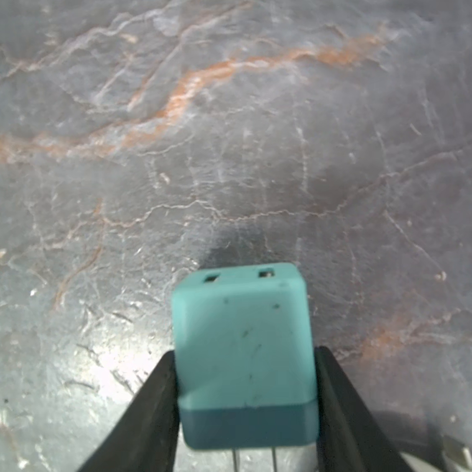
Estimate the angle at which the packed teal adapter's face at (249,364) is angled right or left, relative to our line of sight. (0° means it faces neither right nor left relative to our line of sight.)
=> Left by 1°.
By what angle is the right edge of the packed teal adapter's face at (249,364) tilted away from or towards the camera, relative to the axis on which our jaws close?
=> Towards by 2°.
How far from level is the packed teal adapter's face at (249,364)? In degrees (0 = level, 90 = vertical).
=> 4°.
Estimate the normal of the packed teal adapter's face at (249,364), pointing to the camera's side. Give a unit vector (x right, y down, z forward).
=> (-0.07, 0.03, -1.00)
